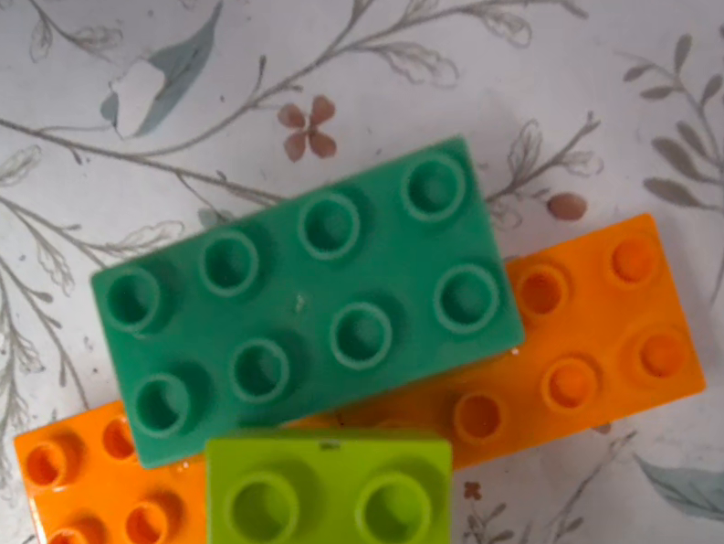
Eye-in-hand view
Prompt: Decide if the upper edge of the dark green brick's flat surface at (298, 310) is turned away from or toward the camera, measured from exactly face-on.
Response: away from the camera

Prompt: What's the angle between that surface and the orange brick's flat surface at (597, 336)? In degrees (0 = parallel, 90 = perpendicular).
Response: 5°

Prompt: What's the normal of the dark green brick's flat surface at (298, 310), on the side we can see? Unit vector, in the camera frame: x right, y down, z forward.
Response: x=-0.05, y=-0.25, z=-0.97

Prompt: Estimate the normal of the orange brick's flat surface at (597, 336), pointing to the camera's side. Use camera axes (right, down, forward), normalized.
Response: x=0.00, y=-0.19, z=-0.98

